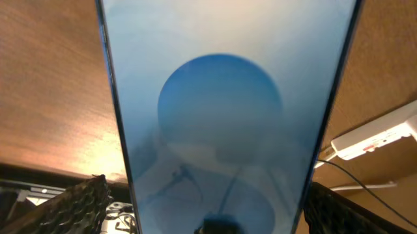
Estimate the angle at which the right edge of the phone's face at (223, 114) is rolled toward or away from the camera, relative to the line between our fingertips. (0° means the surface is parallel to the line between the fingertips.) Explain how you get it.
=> Normal (right, down, forward): x=-0.05, y=0.45, z=-0.89
Line between the fingertips: x=1.00, y=0.01, z=0.00
Result: 3 degrees toward
